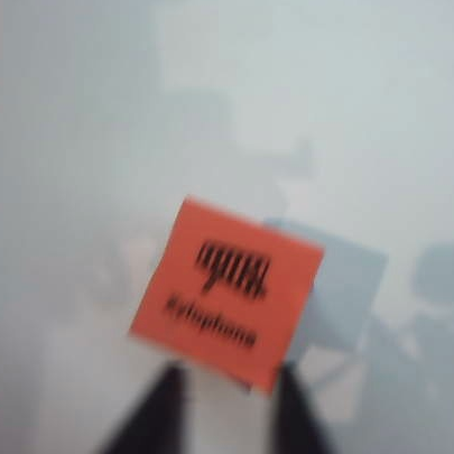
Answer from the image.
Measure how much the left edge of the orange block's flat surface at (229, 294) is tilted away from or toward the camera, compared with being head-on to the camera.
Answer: Away from the camera by 11°
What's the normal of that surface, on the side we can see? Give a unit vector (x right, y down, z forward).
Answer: [-0.20, -0.01, -0.98]
